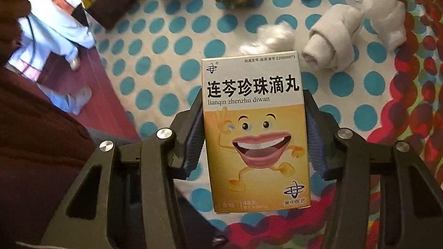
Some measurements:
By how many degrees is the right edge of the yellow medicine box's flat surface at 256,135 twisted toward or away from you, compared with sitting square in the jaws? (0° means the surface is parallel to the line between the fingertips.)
2° toward me
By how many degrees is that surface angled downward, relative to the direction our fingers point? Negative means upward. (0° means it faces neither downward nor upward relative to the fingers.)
-33
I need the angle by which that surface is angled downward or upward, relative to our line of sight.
8° downward
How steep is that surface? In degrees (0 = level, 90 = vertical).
14°
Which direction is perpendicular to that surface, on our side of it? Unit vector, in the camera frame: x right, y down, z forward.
(-0.18, 0.09, -0.98)
